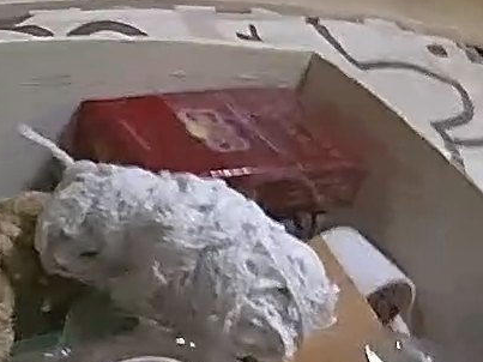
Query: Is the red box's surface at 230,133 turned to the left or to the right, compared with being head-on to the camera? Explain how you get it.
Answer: Normal (right, down, forward): [0.24, -0.82, -0.52]
Result: To the right
